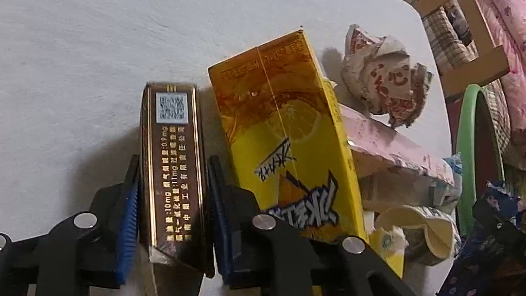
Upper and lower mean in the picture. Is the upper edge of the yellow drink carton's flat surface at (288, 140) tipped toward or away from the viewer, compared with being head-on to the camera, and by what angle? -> 3 degrees toward the viewer.
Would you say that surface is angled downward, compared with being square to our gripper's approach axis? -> Nope.
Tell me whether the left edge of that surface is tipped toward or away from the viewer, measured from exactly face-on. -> Away from the viewer.
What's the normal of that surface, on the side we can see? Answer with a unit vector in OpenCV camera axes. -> x=-0.32, y=0.07, z=-0.95
